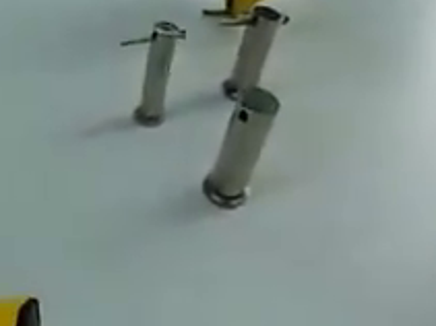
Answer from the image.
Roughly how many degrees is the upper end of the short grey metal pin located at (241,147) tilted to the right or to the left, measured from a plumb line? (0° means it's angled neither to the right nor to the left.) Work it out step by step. Ends: upper (263,89); lower (219,205)
Axis, lower to upper (right, down, forward): (0.23, -0.68, -0.70)
Up: (0.23, -0.66, -0.71)
Result: Left by 1°.
